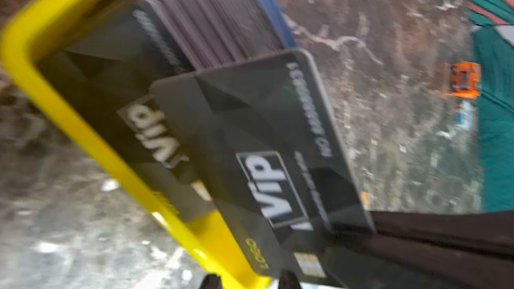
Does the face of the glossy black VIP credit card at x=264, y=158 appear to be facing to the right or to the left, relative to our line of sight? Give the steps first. Normal (right, down, forward): [-0.38, 0.63, -0.68]
Result: left
